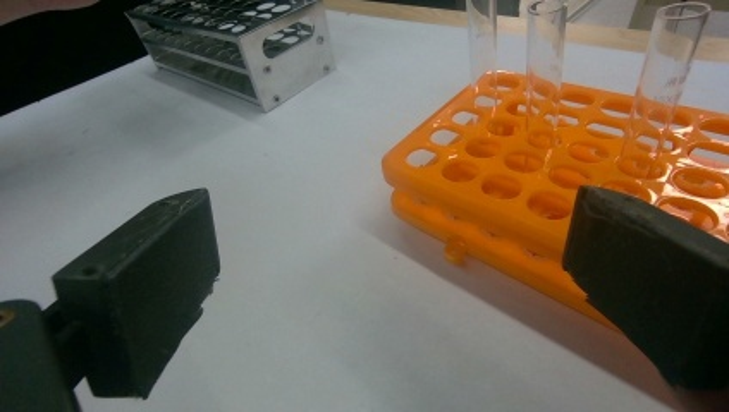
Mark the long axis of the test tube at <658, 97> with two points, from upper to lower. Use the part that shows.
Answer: <687, 3> and <634, 177>
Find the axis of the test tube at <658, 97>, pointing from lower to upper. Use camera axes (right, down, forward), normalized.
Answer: x=-0.28, y=-0.67, z=-0.68
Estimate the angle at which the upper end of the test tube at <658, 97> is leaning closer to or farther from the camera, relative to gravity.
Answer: 6 degrees closer
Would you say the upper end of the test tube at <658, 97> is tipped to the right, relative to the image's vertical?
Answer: Yes
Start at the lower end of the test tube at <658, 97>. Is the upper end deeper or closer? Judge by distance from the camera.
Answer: Closer
